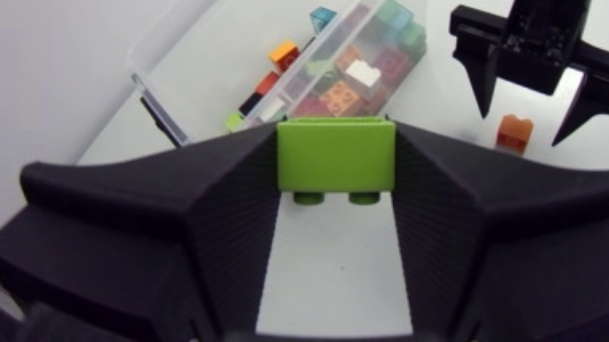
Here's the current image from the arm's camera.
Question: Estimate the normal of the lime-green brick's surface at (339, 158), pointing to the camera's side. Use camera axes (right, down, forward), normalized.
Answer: (-0.11, 0.20, -0.97)

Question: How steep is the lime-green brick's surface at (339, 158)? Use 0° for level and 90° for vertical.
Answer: 36 degrees.

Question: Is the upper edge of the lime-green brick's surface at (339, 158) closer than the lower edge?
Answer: Yes.

